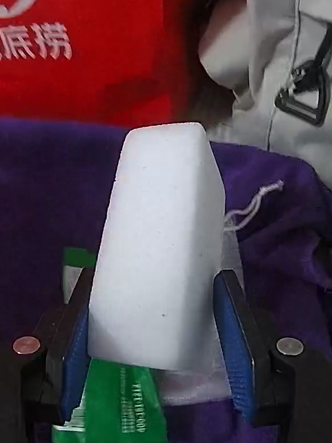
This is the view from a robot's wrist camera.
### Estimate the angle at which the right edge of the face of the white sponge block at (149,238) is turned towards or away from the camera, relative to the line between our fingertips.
towards by 12 degrees

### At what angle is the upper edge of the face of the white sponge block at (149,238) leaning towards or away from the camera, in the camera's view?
away by 22 degrees

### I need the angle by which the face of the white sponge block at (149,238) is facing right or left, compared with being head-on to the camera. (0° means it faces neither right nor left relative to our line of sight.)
left by 14 degrees

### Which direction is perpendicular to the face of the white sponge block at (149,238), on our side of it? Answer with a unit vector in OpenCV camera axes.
(-0.19, -0.41, -0.89)

